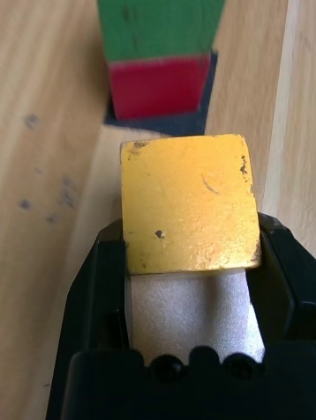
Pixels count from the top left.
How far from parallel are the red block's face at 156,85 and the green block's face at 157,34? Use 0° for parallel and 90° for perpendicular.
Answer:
2°.
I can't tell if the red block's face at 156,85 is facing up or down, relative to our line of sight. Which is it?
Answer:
Down.
